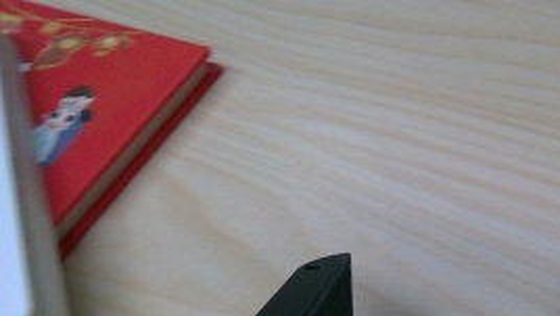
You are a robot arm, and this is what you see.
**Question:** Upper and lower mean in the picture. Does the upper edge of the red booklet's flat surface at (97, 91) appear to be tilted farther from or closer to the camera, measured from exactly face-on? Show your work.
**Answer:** Normal (right, down, forward): [-0.30, -0.62, -0.72]
Result: Farther

